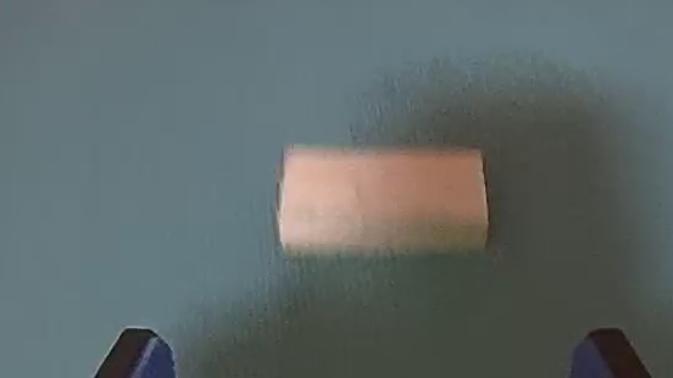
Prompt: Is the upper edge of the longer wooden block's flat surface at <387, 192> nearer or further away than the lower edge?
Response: further away

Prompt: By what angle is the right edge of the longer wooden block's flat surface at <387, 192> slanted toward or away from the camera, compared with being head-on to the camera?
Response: 2° toward the camera

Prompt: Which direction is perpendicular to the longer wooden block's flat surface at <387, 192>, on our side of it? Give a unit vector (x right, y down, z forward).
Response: [-0.08, -0.63, -0.77]

